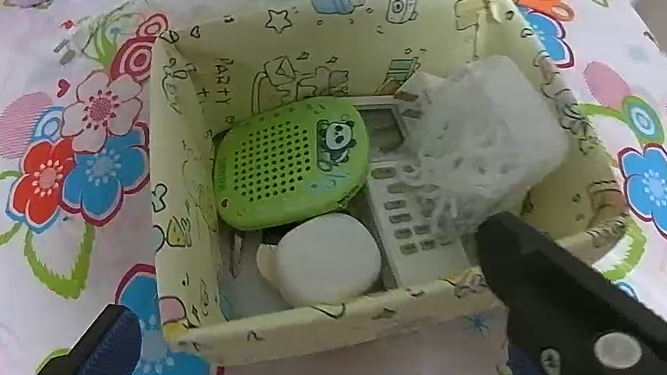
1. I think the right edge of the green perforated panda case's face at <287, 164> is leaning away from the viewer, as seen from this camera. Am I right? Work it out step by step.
Normal (right, down, forward): [-0.32, -0.42, -0.85]
Result: No
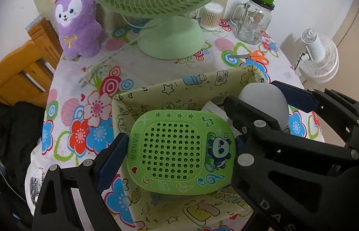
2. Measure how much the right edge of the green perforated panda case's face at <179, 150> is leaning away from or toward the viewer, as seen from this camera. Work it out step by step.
Normal (right, down, forward): [-0.03, -0.36, -0.93]
Result: Toward the viewer by 2°
